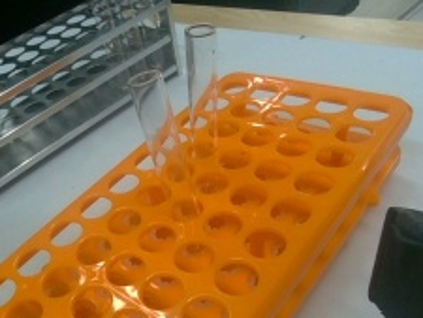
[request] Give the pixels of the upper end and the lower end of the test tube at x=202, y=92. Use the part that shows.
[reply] x=202, y=23 and x=202, y=155
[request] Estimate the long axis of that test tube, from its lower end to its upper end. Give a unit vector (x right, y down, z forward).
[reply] (0.01, -0.67, -0.75)
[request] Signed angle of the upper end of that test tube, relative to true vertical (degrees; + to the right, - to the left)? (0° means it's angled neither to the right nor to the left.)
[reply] 6
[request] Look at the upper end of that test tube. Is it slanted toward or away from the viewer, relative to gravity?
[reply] toward
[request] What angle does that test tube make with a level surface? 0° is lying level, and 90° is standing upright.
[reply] 77 deg
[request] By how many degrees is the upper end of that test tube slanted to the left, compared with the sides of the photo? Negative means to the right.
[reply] 0
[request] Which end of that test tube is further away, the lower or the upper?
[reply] lower
